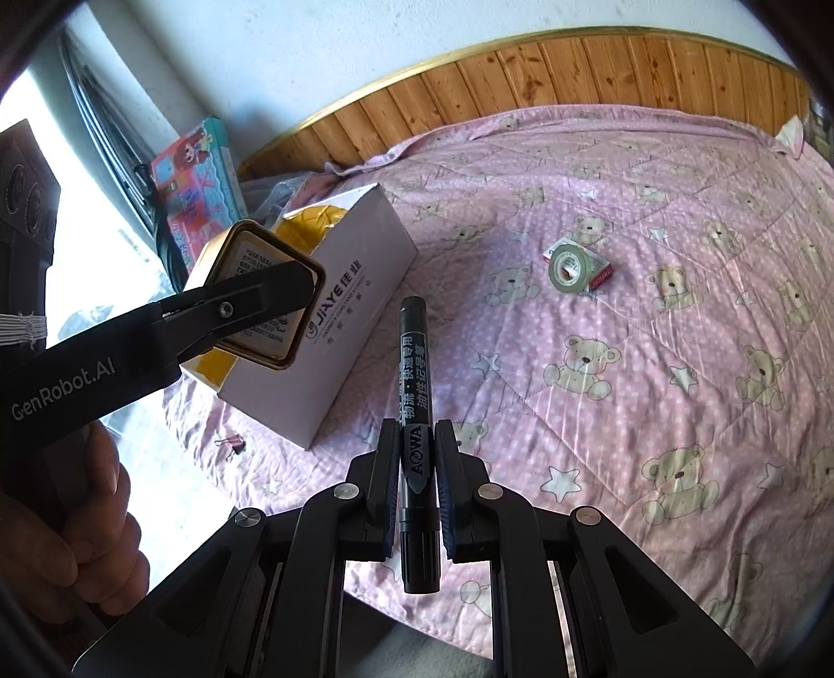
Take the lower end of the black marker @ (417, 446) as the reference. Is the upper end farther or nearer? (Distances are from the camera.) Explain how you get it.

Ends: upper (413, 296); lower (421, 593)
Axis, lower to upper (right, down, forward): x=-0.03, y=-0.78, z=0.62
Result: farther

